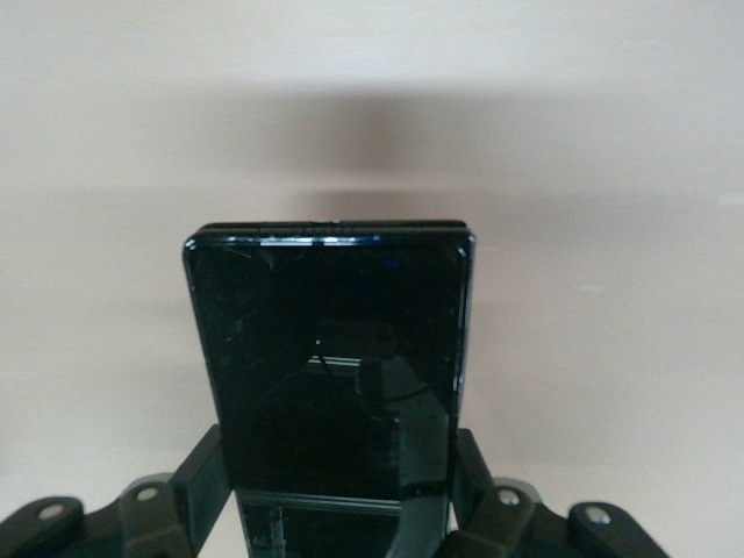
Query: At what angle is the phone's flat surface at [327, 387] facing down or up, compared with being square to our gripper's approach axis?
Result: 17° down
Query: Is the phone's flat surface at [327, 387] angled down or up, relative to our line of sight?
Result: down
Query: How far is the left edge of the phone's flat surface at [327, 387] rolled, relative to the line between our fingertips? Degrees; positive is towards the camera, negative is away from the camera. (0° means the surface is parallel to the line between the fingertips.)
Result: -3
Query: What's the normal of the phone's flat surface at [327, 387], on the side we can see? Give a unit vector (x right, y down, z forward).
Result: [-0.05, 0.39, -0.92]
